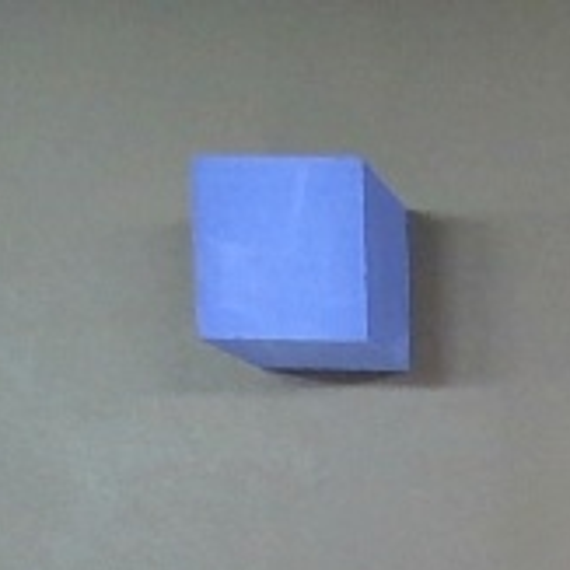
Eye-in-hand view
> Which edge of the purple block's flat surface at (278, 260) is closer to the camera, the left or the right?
the right edge
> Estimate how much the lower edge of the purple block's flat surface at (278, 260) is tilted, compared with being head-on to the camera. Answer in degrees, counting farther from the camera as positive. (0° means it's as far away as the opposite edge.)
1
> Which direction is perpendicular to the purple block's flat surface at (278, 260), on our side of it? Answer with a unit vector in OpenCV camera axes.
(-0.28, 0.04, -0.96)
